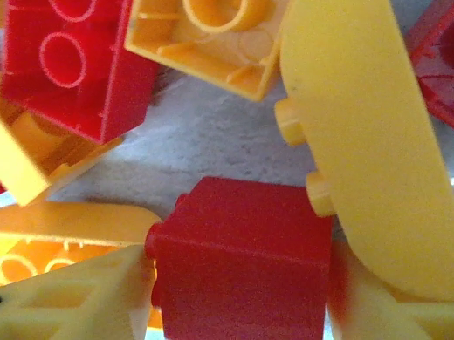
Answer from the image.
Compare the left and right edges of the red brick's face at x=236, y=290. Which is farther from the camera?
The left edge.
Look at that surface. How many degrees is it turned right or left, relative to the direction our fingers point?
12 degrees left.
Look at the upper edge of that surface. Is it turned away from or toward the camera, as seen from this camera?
Toward the camera.
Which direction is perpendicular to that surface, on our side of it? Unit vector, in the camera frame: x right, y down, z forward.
x=-0.22, y=0.47, z=-0.85
